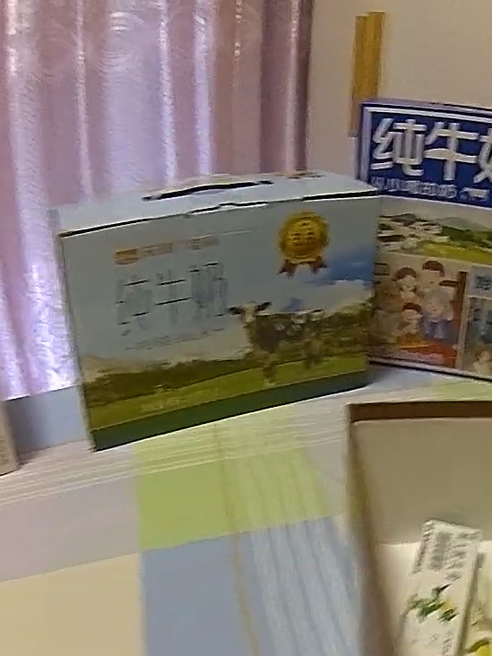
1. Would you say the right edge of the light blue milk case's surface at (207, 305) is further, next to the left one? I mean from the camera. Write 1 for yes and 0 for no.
1
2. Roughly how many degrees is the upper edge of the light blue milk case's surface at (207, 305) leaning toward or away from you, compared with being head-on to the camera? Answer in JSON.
{"direction": "toward", "degrees": 20}
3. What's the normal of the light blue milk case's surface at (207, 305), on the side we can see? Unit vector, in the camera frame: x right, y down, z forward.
[0.31, 0.36, -0.88]
